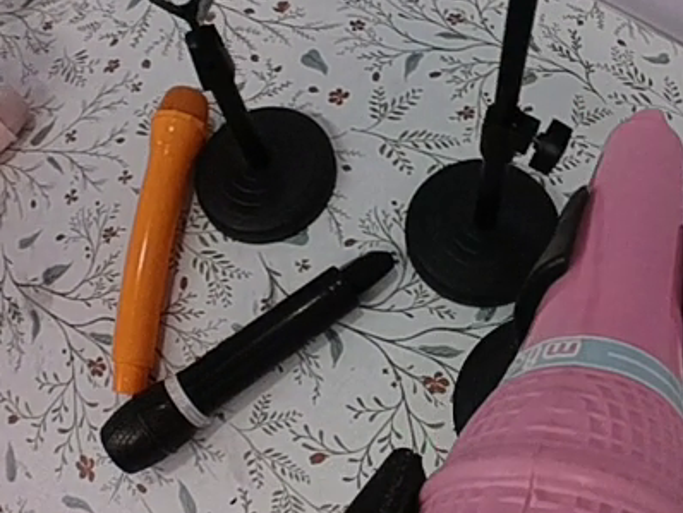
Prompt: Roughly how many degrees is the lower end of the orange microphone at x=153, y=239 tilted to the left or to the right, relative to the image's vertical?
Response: Left by 12 deg

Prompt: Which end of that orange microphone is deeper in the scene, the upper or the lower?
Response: Upper

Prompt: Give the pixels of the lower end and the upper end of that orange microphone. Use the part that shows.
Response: x=129, y=395 and x=193, y=89

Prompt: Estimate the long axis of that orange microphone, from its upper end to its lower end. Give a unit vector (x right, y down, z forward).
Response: [-0.11, 0.95, -0.28]

